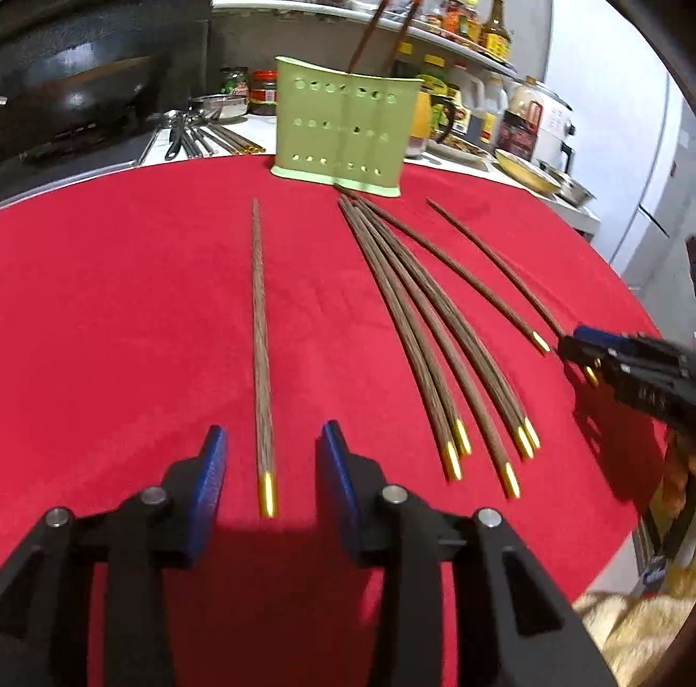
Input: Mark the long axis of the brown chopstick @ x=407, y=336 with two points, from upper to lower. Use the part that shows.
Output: x=340, y=199 and x=455, y=480
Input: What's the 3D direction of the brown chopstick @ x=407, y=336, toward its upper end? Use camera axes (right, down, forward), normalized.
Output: (-0.21, -0.77, 0.61)
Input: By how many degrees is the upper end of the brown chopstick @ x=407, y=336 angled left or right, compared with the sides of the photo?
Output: 22° left
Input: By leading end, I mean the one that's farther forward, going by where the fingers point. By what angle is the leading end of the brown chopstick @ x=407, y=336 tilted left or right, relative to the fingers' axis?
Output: 4° left
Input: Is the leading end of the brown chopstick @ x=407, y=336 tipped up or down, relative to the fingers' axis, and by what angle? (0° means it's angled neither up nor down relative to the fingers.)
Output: 37° up
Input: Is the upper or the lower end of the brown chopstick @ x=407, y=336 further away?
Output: Upper
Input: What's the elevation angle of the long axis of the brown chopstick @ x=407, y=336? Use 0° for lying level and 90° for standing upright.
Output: 0°
